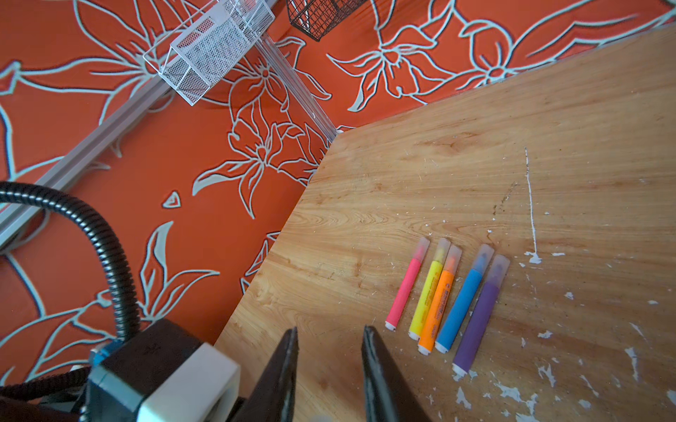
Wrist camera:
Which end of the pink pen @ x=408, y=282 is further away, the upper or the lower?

Upper.

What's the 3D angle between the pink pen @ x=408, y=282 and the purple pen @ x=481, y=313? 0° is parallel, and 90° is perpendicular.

4 degrees.

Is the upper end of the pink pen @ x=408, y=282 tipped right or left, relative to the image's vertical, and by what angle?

Right by 22 degrees.

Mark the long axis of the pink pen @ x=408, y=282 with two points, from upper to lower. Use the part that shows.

x=425, y=238 and x=389, y=329

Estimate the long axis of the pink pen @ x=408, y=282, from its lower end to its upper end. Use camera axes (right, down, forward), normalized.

x=0.49, y=-0.81, z=0.33

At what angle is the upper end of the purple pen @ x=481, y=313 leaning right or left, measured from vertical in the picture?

Right by 21 degrees.

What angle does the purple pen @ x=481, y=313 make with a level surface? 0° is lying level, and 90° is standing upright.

1 degree.

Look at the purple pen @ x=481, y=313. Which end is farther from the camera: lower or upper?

Upper.

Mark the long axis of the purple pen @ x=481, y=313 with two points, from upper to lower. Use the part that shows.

x=503, y=255 and x=458, y=375

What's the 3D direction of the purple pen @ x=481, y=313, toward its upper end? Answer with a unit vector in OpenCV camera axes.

x=0.54, y=-0.79, z=0.29

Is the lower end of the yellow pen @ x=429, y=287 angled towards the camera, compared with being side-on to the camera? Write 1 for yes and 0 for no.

1

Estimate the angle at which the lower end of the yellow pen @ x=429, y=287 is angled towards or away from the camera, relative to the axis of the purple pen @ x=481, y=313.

Towards by 3 degrees.

